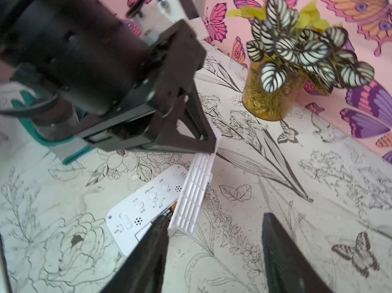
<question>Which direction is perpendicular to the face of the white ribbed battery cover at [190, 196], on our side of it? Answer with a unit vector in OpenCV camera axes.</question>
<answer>x=0.71, y=-0.11, z=-0.70</answer>
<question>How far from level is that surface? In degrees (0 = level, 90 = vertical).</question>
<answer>47 degrees</answer>
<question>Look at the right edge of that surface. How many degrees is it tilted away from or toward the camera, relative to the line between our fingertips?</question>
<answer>50 degrees away from the camera</answer>
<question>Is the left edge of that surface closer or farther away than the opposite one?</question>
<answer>closer</answer>
